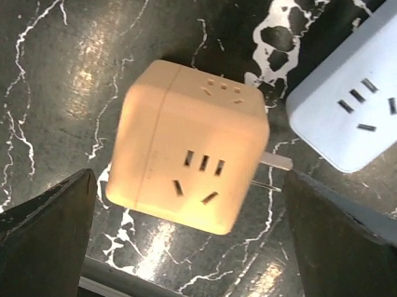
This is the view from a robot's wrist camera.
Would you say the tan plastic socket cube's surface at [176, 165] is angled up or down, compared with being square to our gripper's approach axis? up
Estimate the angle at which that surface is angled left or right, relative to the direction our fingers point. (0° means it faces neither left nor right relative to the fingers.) left by 4°
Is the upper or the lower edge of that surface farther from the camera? lower
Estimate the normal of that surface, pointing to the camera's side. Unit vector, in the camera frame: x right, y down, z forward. [-0.05, 0.42, -0.91]
